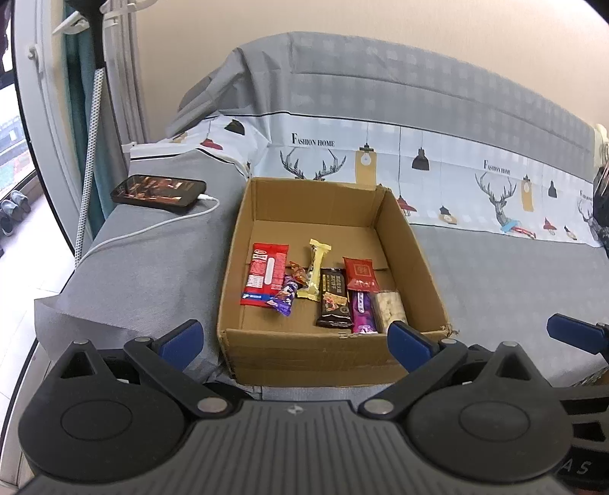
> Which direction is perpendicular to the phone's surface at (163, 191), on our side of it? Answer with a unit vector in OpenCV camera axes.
(0.10, -0.73, -0.67)
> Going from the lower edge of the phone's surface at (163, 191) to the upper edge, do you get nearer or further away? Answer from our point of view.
Further away.
